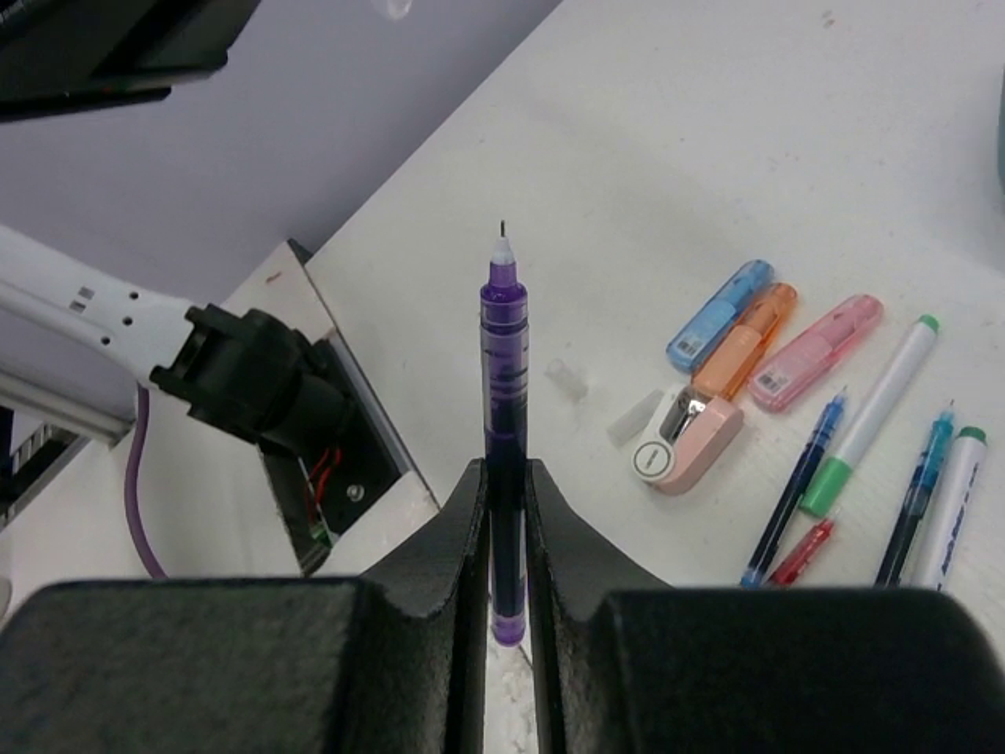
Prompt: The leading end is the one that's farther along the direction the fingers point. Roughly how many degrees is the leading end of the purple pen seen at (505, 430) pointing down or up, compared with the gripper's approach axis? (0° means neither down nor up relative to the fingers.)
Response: up by 70 deg

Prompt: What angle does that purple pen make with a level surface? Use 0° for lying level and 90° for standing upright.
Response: 49 deg

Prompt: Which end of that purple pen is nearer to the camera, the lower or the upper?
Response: upper

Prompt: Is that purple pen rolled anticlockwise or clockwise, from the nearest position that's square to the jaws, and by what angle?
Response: 0 deg

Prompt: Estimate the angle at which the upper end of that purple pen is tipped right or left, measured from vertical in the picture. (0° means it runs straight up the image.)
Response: left by 1 deg

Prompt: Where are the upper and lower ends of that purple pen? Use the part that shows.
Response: (503, 223) and (507, 644)

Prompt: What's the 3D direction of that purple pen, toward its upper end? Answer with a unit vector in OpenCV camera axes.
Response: [-0.01, -0.87, -0.48]

